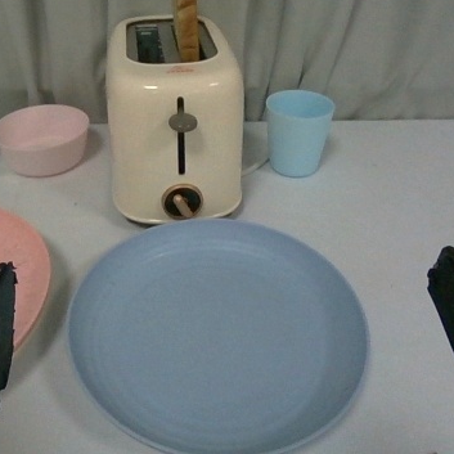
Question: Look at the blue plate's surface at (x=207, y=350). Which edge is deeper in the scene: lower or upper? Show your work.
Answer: Normal (right, down, forward): [0.06, -0.78, -0.63]
Result: the upper edge

